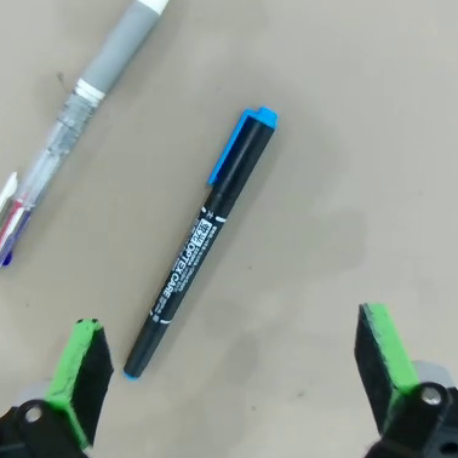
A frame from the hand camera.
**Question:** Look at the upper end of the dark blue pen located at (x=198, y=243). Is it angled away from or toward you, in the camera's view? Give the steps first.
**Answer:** Ends: upper (x=265, y=107); lower (x=132, y=378)
Axis, lower to upper (right, down, forward): (0.44, -0.87, -0.23)
Result: toward

